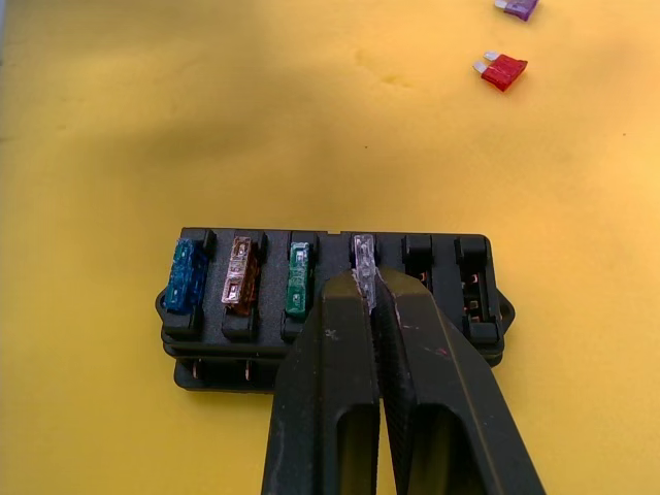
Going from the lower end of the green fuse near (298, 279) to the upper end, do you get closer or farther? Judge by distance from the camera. Farther.
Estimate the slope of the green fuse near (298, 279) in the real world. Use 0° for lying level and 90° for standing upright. 3°.
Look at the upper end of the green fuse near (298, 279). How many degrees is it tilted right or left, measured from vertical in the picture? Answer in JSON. {"direction": "right", "degrees": 4}
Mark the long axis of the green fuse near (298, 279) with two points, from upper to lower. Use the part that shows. (301, 242) and (295, 316)
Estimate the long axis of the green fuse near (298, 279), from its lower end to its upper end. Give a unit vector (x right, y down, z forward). x=0.04, y=-0.89, z=0.46
